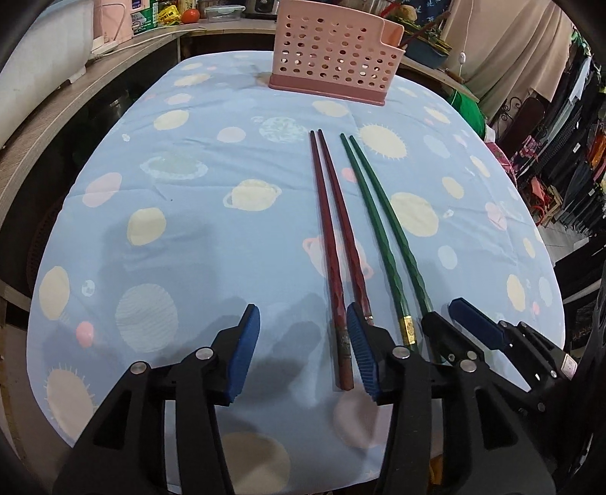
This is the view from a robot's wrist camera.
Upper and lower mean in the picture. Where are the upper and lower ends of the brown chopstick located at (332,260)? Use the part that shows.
(311,131) and (346,390)
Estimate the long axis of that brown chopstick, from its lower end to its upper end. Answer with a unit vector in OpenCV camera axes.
x=-0.07, y=-0.88, z=0.47
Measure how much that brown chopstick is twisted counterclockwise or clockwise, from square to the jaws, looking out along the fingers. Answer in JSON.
{"direction": "CCW", "degrees": 5}
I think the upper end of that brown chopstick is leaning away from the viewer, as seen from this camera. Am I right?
yep
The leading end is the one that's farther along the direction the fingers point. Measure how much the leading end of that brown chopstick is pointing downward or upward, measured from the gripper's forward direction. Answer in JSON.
{"direction": "up", "degrees": 46}
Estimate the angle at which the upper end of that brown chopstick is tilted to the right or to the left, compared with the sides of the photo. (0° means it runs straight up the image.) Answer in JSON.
{"direction": "left", "degrees": 8}
